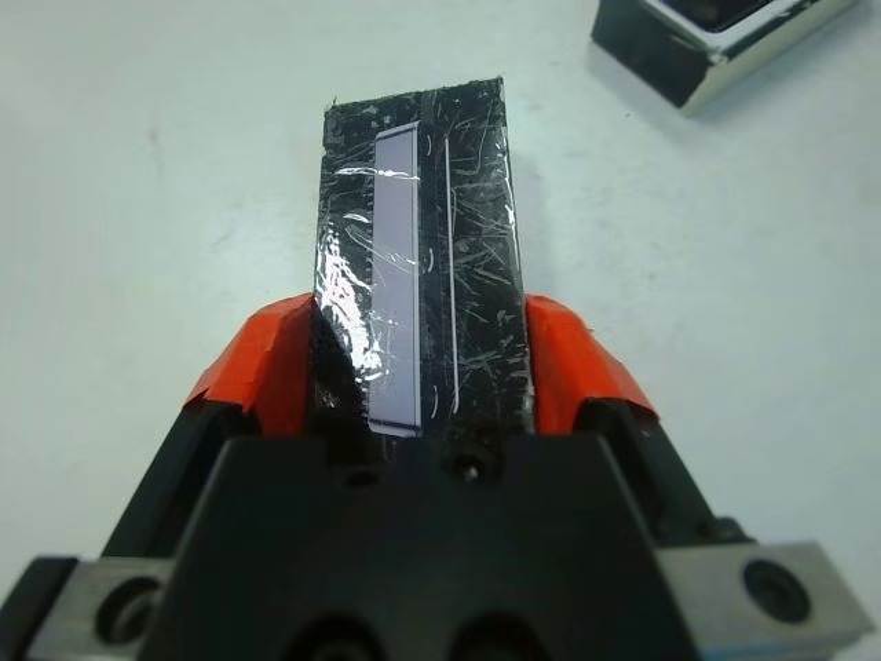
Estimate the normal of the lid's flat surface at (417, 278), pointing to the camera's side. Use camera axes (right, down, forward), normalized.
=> (-0.11, -0.32, -0.94)
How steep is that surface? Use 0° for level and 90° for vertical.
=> 2°
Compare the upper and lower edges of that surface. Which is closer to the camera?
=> Lower
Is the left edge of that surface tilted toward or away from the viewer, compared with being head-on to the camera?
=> Away
